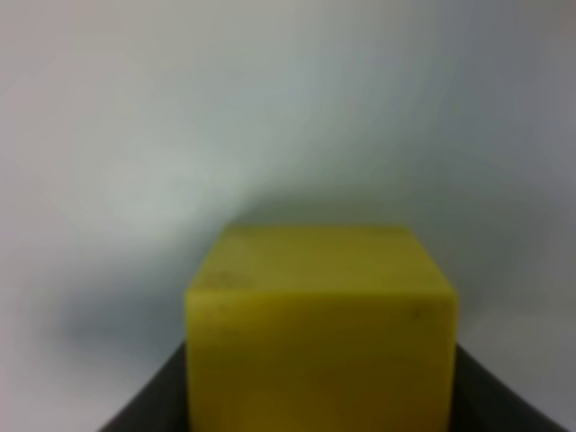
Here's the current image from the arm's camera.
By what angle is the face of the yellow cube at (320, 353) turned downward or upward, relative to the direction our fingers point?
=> Upward by 8°.
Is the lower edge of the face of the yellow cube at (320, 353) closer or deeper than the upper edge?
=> Deeper.
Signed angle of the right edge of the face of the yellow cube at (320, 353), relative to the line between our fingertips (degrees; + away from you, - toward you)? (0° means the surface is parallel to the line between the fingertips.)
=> -1
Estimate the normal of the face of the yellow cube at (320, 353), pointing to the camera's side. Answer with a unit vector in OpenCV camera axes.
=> x=-0.01, y=0.25, z=-0.97
